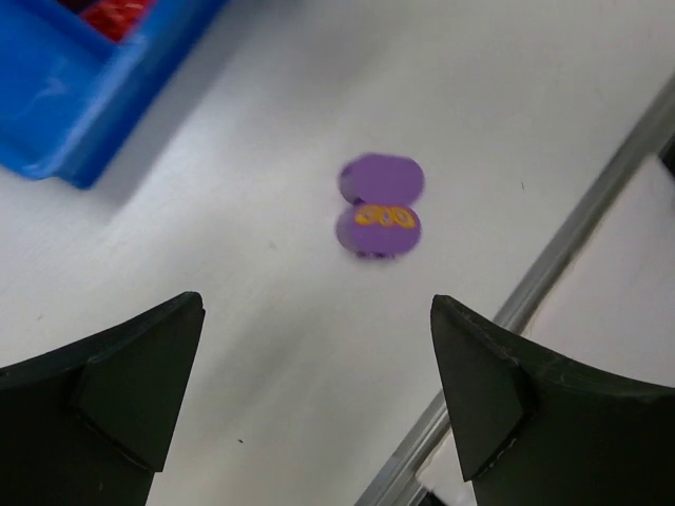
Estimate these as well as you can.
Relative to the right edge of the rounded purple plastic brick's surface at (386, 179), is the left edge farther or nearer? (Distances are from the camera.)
nearer
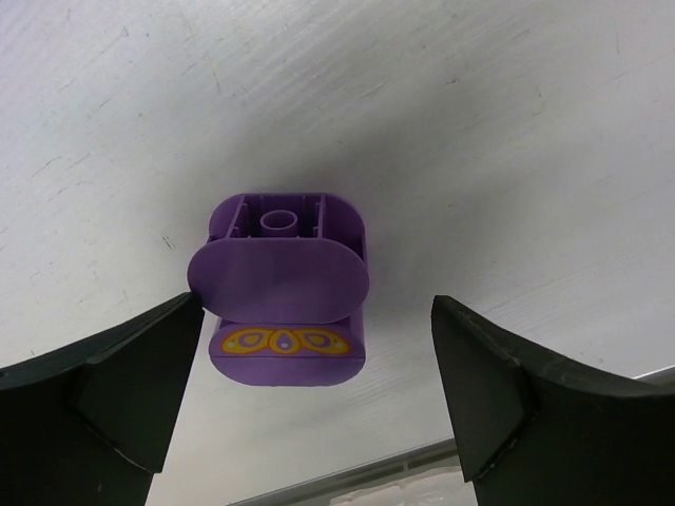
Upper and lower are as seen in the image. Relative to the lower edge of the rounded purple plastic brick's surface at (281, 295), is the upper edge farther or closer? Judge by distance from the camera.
closer
